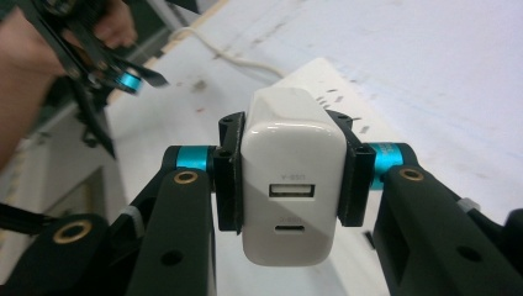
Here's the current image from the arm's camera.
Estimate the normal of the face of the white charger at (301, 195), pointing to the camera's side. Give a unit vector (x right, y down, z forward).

[0.00, 0.36, -0.93]

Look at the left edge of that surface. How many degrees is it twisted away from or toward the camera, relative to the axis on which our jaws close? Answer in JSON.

{"direction": "none", "degrees": 0}

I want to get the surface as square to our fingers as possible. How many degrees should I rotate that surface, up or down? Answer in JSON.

{"turn": "up", "degrees": 3}

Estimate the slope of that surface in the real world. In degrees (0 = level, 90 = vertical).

60°.

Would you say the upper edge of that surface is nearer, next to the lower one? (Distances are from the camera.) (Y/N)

Y

